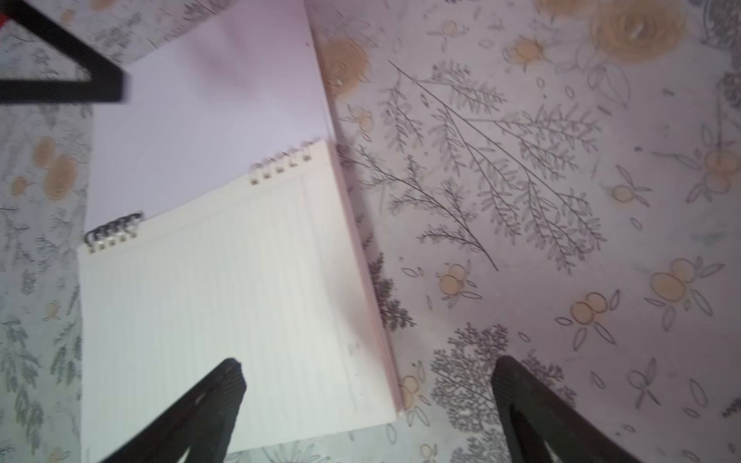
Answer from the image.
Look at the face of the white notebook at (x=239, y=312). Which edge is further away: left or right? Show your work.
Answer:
Normal (right, down, forward): [-0.22, -0.16, -0.96]
Result: left
